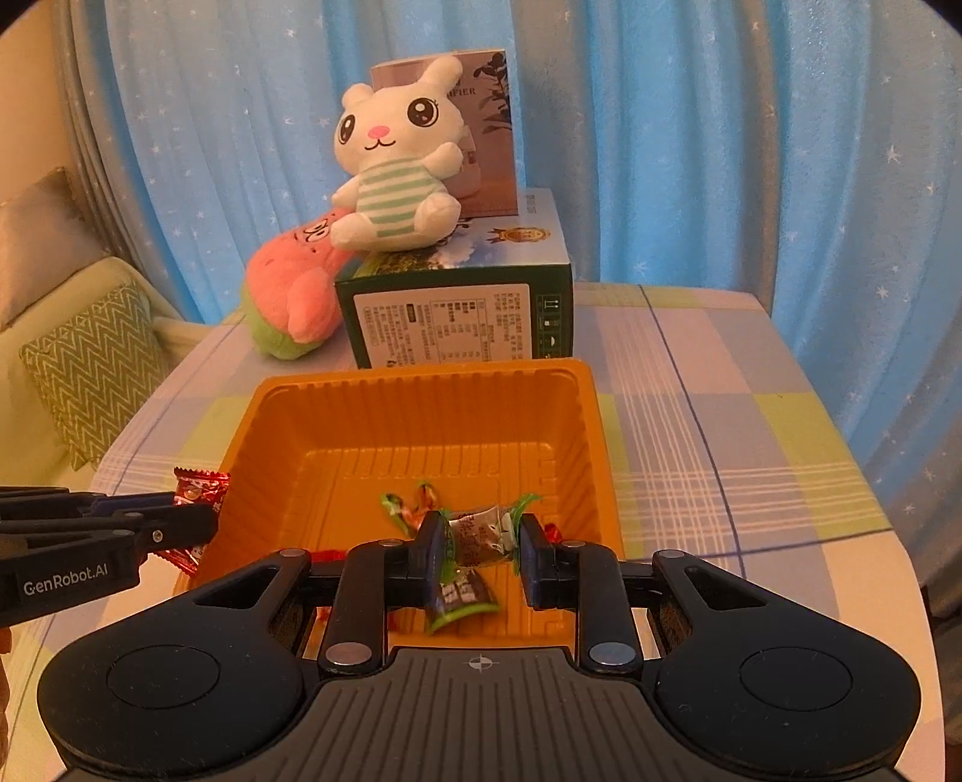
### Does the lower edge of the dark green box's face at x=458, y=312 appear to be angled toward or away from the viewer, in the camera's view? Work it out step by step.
Normal (right, down, forward): [-0.09, 0.59, -0.80]
Result: Away.

